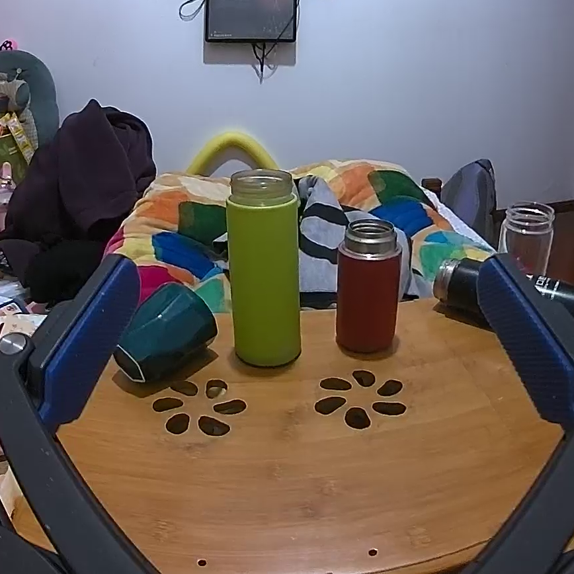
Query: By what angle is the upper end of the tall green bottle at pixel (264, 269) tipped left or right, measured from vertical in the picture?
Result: 2 degrees left
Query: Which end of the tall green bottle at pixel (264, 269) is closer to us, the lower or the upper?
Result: upper
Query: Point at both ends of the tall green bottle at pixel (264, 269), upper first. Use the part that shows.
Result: (262, 169) and (267, 368)
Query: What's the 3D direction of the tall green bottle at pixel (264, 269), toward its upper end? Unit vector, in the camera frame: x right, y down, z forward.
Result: x=-0.01, y=-0.89, z=-0.45
